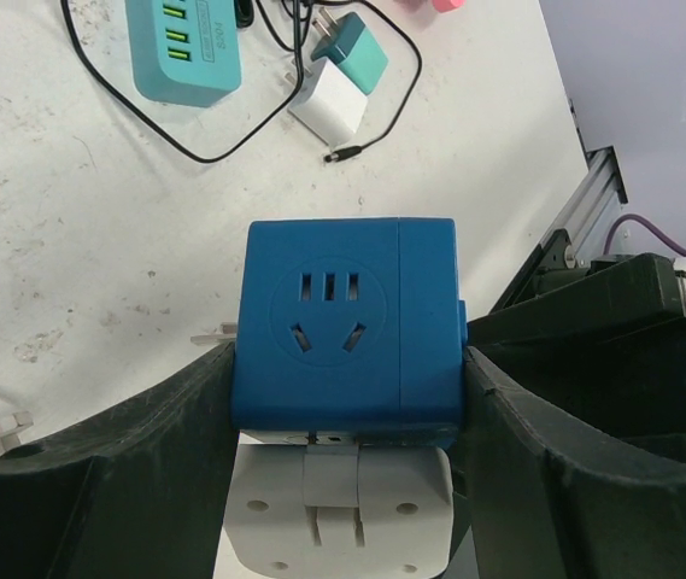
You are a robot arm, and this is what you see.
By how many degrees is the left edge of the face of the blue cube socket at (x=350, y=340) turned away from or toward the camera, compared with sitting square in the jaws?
Away by 3°.
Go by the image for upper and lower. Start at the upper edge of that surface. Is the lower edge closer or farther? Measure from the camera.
Closer.
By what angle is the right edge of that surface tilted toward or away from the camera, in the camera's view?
Toward by 6°.
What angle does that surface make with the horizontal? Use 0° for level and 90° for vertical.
52°.
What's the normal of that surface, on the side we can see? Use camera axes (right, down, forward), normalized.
[-0.11, -0.40, -0.91]
